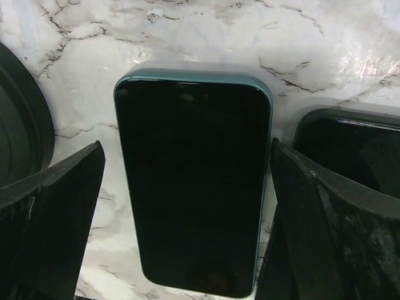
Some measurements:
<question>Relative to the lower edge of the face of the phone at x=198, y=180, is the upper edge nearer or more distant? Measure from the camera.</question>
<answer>nearer</answer>
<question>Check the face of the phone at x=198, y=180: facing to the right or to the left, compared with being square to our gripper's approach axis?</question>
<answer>to the left</answer>
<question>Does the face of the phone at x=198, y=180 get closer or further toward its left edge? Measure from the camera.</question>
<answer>further</answer>
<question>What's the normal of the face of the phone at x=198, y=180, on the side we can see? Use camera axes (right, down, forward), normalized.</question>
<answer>(-0.17, 0.56, -0.81)</answer>
